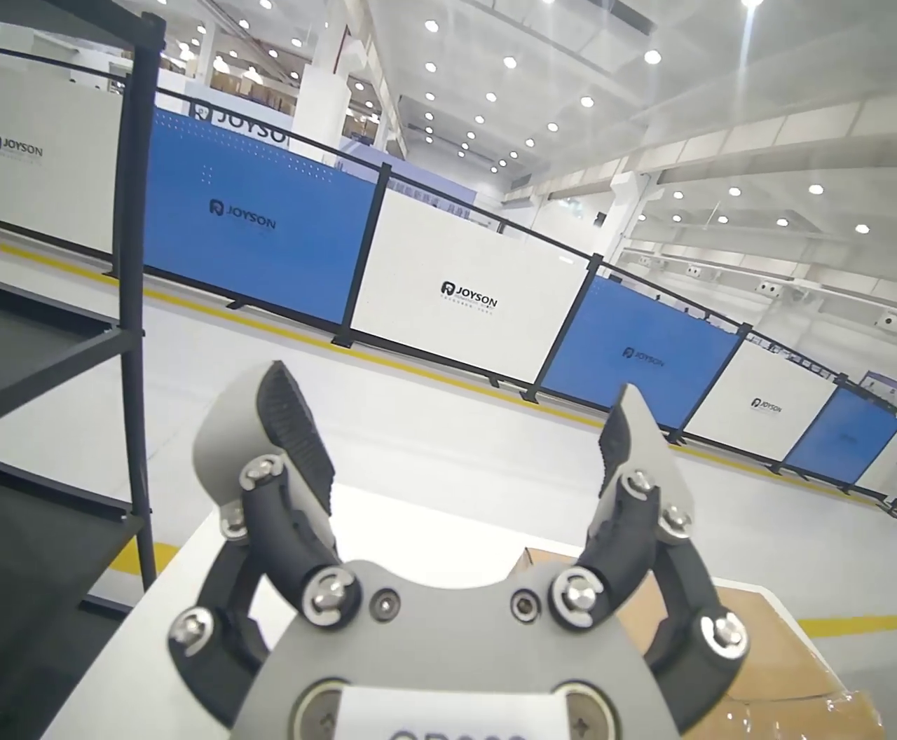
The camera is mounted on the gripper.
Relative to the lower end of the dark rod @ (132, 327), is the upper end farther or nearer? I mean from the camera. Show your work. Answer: Ends: upper (149, 47); lower (149, 587)
Axis, lower to upper (right, down, forward): [0.36, -0.84, -0.40]
Result: Nearer
